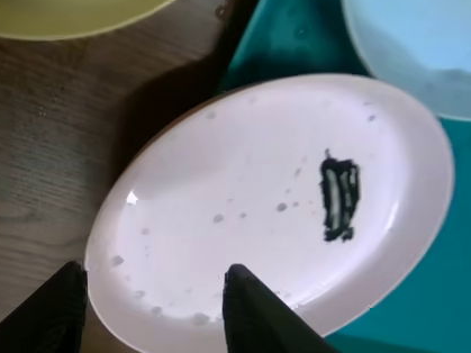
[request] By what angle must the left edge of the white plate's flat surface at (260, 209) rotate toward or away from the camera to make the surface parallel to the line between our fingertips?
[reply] turn it 8 degrees away from the camera
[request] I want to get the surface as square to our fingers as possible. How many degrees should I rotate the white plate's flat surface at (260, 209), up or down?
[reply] turn it 2 degrees up
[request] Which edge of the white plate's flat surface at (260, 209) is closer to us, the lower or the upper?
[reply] upper
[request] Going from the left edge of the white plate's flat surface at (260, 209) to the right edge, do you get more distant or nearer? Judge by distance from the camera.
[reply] more distant
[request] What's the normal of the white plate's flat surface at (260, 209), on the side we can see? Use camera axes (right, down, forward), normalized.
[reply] [0.32, 0.52, -0.79]
